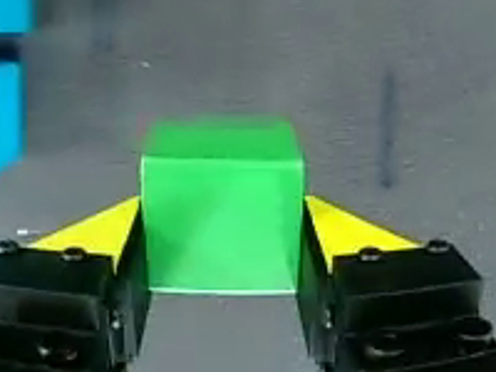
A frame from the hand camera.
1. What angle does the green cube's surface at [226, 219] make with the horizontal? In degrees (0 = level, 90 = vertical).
5°
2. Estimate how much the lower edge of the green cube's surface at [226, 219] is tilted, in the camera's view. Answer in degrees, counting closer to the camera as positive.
-22
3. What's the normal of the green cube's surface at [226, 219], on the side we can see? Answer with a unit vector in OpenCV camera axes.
(0.03, 0.32, -0.95)
